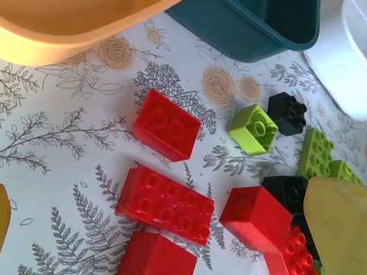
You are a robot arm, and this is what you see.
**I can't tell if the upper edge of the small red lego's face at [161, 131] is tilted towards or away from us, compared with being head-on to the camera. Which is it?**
Away from us

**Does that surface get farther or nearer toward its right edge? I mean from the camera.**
Farther

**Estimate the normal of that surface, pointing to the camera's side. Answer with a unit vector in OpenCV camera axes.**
(0.57, -0.19, -0.80)

